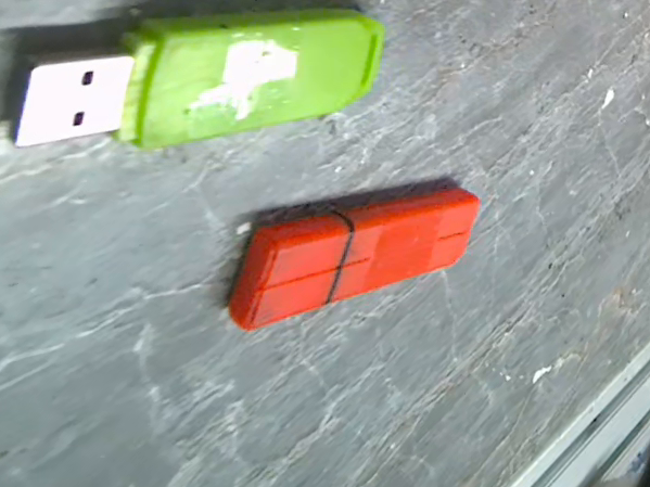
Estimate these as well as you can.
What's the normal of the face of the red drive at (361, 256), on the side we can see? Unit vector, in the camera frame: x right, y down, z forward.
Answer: [0.58, 0.45, -0.67]
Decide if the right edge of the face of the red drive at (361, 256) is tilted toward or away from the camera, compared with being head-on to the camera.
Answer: Away
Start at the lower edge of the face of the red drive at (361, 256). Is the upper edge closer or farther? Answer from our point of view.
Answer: Closer
